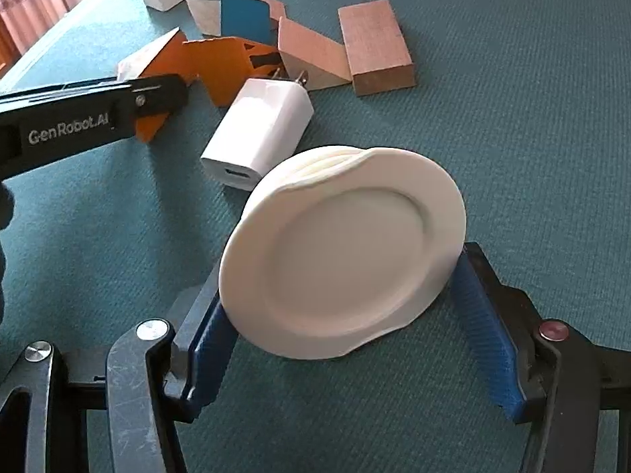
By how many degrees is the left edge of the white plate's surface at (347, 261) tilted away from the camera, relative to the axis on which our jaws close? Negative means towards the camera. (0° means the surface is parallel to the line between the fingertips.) -21
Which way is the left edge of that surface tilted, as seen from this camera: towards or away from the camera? Towards the camera
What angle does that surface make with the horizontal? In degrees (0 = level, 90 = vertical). 65 degrees
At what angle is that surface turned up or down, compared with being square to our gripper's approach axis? 2 degrees down
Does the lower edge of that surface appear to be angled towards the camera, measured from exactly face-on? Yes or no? No
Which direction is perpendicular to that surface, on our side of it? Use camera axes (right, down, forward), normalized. x=0.28, y=0.47, z=-0.84
